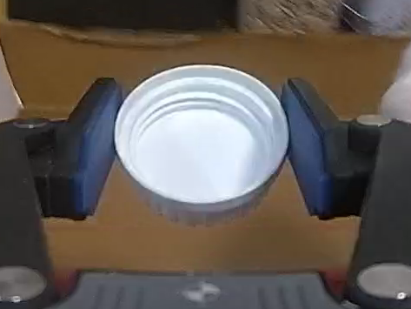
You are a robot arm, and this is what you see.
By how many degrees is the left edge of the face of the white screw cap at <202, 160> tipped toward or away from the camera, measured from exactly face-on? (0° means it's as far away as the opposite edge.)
0°
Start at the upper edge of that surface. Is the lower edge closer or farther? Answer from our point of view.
closer
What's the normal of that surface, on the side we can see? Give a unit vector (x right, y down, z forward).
[0.00, -0.45, -0.89]
